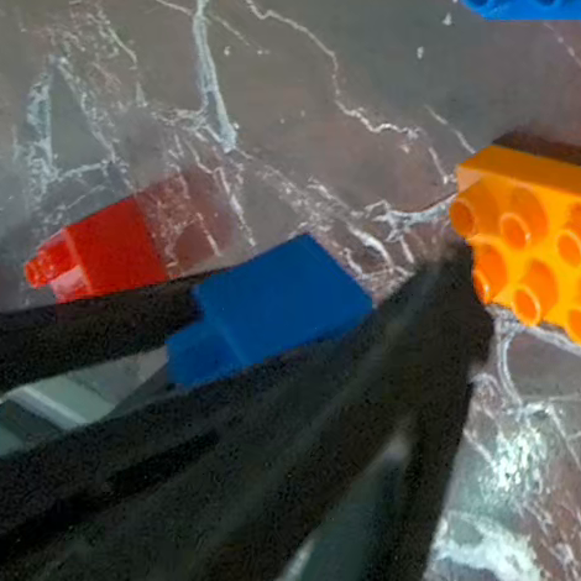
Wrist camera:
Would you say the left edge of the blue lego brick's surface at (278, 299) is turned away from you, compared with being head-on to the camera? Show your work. Normal (right, down, forward): [-0.24, -0.81, -0.53]
Result: yes
